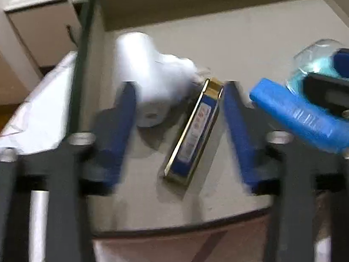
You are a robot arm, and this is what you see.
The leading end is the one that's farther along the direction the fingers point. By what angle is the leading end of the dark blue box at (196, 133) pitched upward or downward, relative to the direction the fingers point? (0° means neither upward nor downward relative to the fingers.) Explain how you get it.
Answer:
Ends: upper (217, 80); lower (173, 185)
Axis, lower to upper (right, down, forward): x=0.39, y=-0.85, z=0.35
Fingers: x=0.00, y=-0.64, z=0.77
Result: Up by 29 deg.
